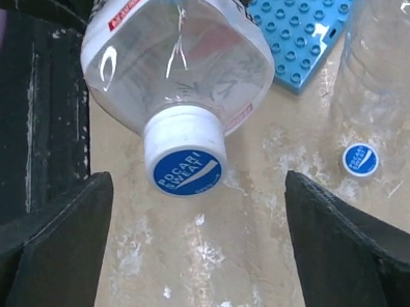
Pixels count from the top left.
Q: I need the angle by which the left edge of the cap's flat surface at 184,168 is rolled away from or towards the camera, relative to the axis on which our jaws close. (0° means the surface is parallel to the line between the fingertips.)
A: Towards by 6 deg
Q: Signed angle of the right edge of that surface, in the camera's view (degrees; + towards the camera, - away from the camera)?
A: -6
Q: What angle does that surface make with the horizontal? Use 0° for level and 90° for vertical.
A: 60 deg
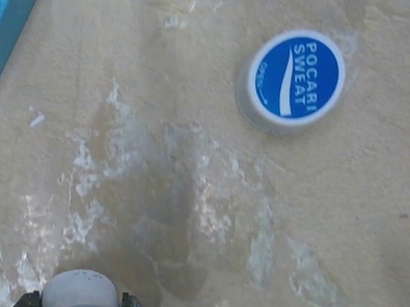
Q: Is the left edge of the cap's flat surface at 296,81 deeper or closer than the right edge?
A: Closer
